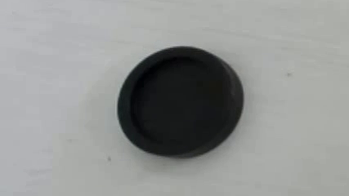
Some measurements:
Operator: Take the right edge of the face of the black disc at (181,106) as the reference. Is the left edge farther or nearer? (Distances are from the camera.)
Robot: Farther.
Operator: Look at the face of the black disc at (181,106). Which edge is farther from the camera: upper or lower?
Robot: Upper.
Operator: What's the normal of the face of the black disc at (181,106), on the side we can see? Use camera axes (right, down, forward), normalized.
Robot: (-0.46, -0.21, -0.86)
